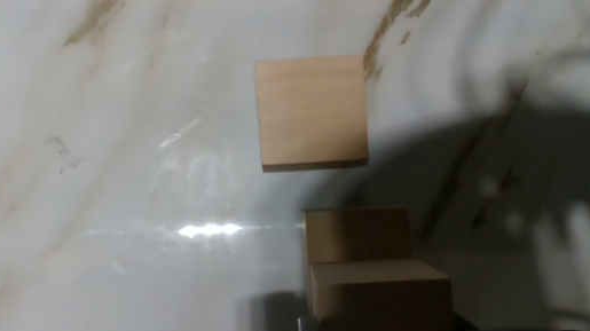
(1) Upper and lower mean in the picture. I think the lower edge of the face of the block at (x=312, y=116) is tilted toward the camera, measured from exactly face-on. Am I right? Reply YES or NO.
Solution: YES
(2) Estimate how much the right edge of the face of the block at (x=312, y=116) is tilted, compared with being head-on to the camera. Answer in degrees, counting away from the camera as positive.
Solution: 5
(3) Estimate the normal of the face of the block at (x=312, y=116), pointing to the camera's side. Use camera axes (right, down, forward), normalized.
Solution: [0.06, -0.09, -0.99]
